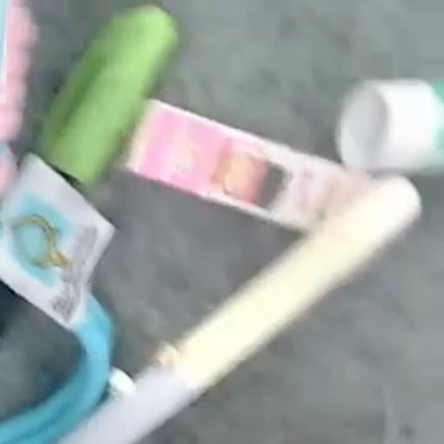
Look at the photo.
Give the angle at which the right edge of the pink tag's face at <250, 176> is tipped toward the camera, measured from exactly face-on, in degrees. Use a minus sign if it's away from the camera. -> -27
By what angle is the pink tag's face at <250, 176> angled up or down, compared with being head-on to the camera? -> 2 degrees down.
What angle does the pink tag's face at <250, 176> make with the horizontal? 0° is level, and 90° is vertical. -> 2 degrees.
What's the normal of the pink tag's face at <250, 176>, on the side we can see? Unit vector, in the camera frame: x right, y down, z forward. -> [0.43, 0.08, -0.90]
